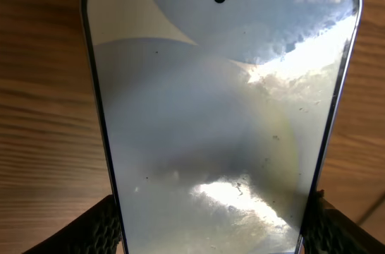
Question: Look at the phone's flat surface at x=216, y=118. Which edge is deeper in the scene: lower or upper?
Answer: The lower edge

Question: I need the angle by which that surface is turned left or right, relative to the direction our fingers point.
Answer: 1° right

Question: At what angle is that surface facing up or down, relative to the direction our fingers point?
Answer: 5° up

